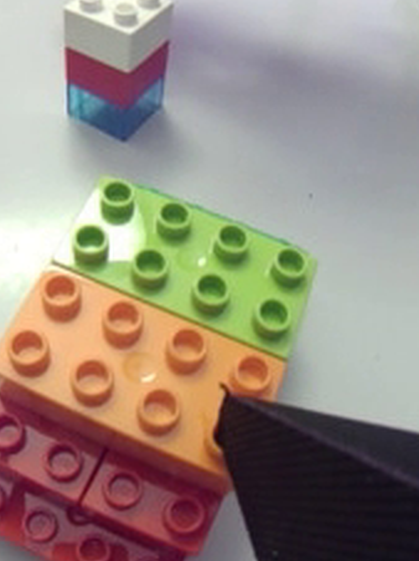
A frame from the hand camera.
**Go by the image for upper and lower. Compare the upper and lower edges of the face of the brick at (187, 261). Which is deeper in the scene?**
Upper

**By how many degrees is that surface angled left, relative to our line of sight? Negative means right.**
-11

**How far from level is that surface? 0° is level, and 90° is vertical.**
1°

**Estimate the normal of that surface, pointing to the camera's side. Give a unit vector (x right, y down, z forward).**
x=0.19, y=-0.49, z=-0.85

